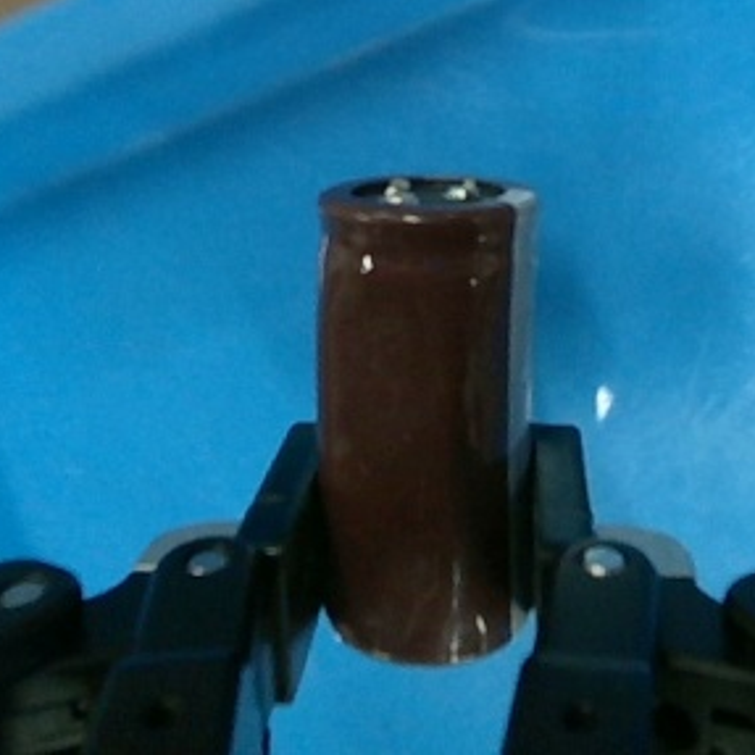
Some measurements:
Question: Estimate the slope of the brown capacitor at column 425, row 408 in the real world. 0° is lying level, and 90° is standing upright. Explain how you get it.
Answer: Ends: upper column 424, row 180; lower column 426, row 662
Axis, lower to upper (right, down, forward): [-0.02, -0.94, -0.34]
Up: [-0.26, 0.28, -0.93]
Result: 3°.

